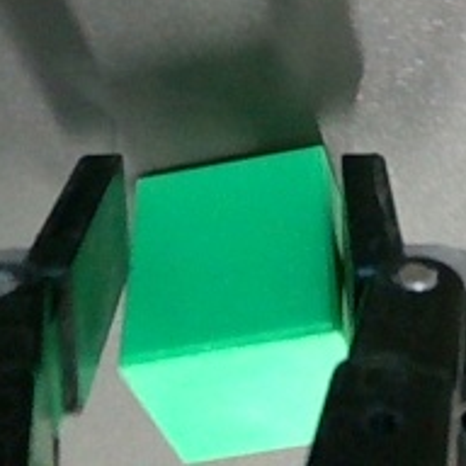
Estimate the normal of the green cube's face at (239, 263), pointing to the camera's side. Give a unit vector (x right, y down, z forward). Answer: (-0.24, -0.56, -0.80)
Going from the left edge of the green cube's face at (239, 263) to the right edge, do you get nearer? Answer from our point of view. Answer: yes
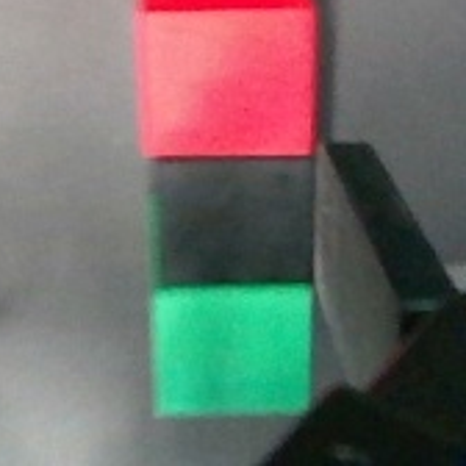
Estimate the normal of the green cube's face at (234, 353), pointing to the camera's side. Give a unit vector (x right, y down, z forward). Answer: (-0.01, 0.52, -0.86)
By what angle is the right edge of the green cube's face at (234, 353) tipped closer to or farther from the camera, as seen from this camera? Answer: 1 deg closer
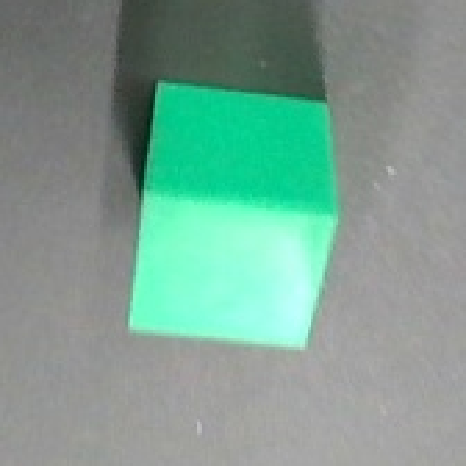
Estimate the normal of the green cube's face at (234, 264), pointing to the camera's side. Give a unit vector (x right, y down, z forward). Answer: (-0.03, 0.61, -0.79)
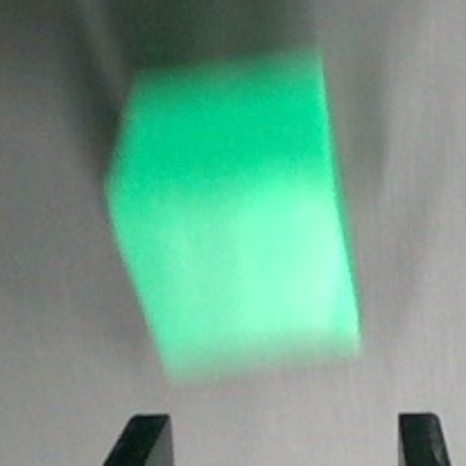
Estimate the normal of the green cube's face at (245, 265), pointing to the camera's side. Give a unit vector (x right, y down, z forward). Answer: (-0.02, 0.62, -0.78)
